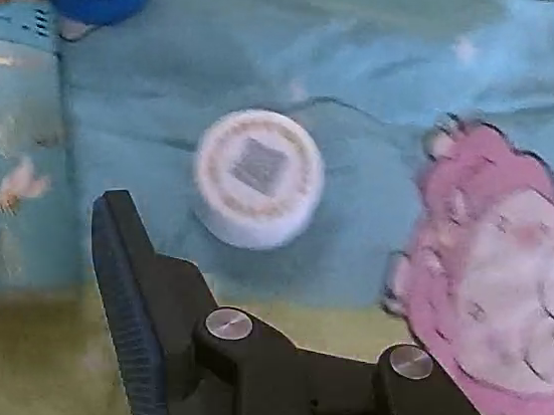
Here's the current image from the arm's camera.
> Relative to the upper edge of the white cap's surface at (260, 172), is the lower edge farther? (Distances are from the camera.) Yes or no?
no
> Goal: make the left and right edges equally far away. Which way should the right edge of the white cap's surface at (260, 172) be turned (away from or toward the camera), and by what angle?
turn it toward the camera by 7 degrees
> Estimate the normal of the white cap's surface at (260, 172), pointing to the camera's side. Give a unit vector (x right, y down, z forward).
[0.14, -0.33, -0.93]
